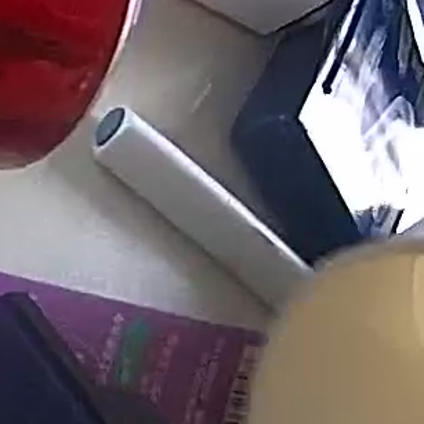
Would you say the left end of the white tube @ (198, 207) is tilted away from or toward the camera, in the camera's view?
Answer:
Toward the camera.
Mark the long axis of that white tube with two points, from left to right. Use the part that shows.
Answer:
(97, 122) and (294, 294)
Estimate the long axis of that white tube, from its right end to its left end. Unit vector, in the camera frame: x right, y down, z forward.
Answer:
(-0.64, -0.52, -0.56)
